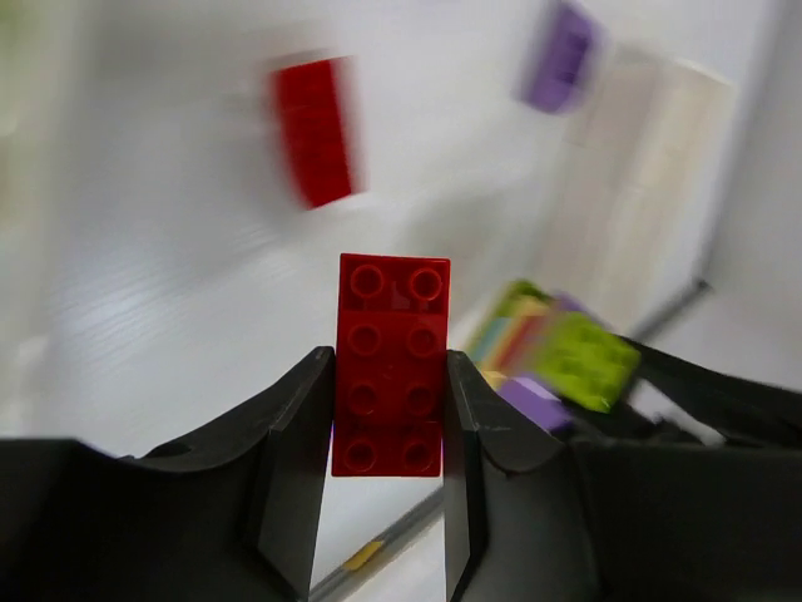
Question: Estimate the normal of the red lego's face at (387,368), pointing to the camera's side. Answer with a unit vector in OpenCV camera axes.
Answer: x=0.11, y=0.08, z=-0.99

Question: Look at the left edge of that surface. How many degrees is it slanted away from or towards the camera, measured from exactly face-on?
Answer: 5 degrees towards the camera

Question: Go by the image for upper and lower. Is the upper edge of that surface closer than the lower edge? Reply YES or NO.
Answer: YES

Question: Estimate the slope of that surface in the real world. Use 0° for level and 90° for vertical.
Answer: 39 degrees

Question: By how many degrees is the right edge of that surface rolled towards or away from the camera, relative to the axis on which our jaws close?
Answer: 7 degrees away from the camera

